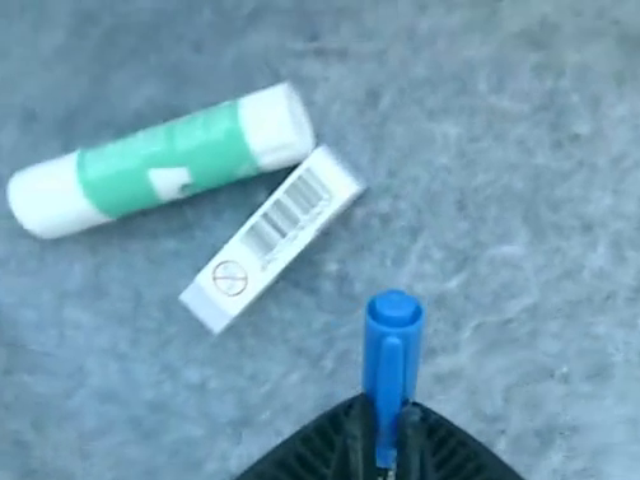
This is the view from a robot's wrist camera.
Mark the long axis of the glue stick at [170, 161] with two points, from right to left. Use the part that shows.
[307, 114] and [15, 216]
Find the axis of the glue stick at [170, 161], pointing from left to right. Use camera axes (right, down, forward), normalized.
[0.91, -0.30, -0.27]
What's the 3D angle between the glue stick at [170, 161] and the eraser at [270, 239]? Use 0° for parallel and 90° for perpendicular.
27 deg
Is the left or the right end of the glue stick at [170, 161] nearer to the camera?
right
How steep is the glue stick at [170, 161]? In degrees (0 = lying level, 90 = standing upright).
1 deg
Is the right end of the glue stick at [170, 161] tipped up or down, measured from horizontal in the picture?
up
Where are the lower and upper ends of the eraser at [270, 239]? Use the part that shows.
[196, 319] and [342, 162]
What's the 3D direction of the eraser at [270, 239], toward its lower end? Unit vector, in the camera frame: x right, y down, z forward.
[-0.66, 0.69, 0.30]
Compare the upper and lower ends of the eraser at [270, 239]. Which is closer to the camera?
upper
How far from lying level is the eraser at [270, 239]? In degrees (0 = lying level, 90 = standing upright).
0 deg
